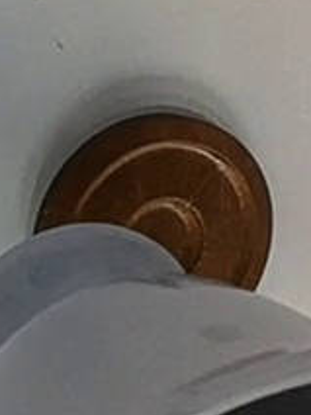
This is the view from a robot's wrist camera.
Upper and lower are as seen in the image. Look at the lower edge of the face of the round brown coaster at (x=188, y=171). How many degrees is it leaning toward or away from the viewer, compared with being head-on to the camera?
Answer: 16° away
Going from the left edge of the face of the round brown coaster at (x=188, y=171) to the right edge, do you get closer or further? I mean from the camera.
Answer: further
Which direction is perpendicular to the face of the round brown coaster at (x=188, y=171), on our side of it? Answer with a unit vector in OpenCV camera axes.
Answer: x=0.42, y=0.30, z=-0.86
